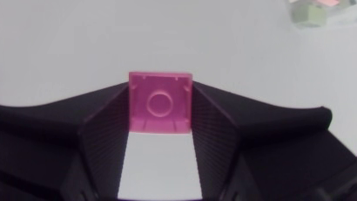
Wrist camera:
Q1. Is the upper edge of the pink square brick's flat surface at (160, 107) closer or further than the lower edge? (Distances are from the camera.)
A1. Closer

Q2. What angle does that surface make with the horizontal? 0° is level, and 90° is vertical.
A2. 6 degrees

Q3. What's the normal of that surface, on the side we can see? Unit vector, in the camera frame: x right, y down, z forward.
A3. [0.02, 0.24, -0.97]

